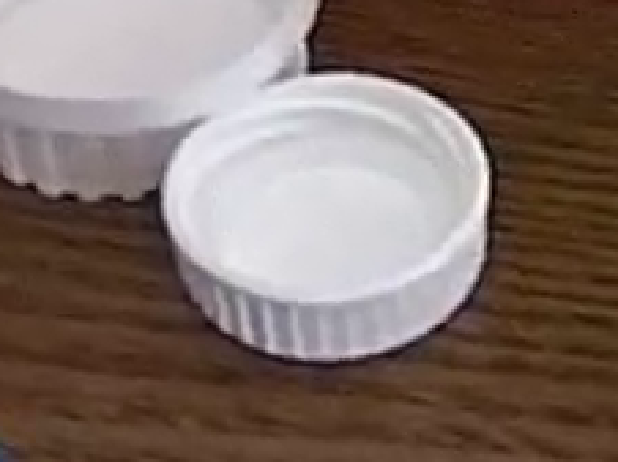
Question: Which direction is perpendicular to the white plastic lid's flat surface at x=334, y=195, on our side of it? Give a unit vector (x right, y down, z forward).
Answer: x=-0.08, y=-0.66, z=-0.75

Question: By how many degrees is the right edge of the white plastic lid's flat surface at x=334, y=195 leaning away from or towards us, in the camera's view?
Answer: Towards by 6 deg.

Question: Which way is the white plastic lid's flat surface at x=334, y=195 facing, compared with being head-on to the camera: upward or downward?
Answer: Up.

